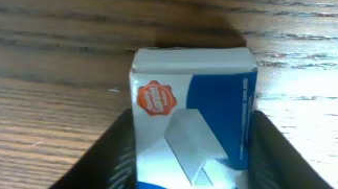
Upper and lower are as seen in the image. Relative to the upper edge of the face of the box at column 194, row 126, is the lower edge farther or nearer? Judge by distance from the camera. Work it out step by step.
Normal (right, down, forward): (-0.10, 0.44, -0.89)
Result: farther
